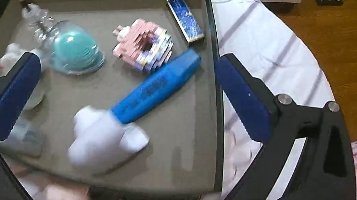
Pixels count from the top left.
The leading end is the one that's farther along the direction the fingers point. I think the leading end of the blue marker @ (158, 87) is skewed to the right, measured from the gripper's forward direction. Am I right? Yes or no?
yes

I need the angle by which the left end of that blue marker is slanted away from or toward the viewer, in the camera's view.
toward by 6 degrees

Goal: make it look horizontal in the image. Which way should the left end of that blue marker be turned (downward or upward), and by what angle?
turn it up by 39 degrees

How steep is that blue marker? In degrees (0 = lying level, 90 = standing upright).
2 degrees

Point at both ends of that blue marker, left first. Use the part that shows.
(117, 118) and (197, 53)

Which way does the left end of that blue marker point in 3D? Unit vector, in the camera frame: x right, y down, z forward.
(-0.74, 0.66, -0.13)

